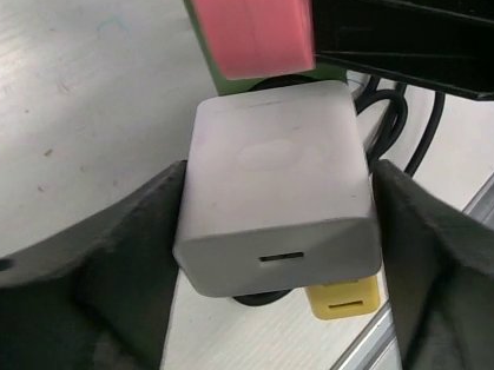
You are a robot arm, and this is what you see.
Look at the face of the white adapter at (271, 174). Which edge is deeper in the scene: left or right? the left edge
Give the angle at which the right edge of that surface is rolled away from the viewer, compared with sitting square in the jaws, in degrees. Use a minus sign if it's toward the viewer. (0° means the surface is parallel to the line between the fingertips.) -9
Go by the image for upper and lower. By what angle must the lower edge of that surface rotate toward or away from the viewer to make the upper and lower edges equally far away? turn it away from the viewer by 37 degrees
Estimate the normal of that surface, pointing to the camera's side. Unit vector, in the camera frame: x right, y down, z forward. (-0.24, -0.57, -0.78)
